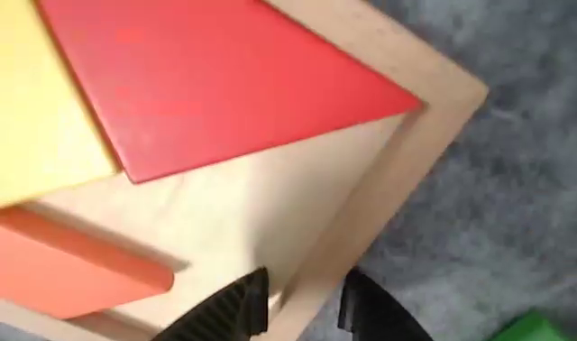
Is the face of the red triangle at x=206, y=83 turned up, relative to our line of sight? nope
